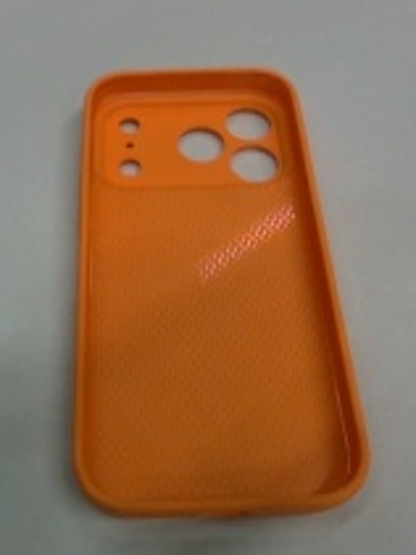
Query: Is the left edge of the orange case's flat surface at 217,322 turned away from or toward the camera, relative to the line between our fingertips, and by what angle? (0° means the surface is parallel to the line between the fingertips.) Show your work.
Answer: Normal (right, down, forward): x=0.09, y=-0.53, z=-0.84
Line between the fingertips: x=0.99, y=0.00, z=0.12
Result: away by 1 degree
